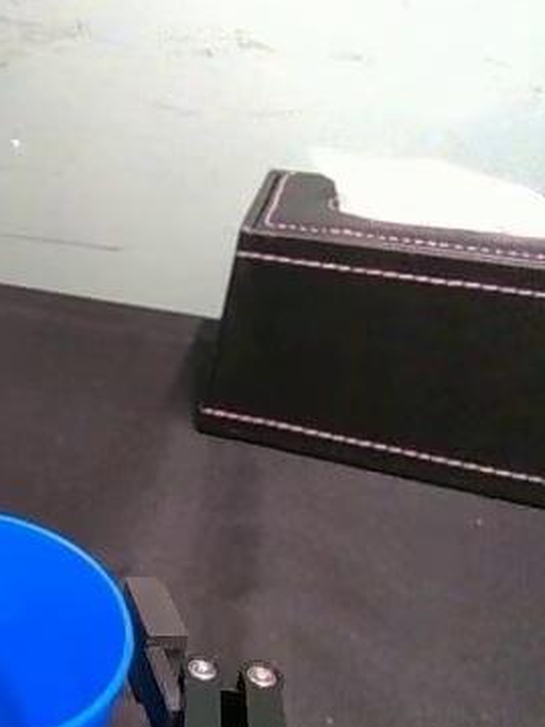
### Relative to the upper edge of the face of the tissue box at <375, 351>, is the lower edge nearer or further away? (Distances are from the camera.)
Further away.

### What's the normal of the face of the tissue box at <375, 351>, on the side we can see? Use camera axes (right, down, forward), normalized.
[-0.09, 0.40, -0.91]

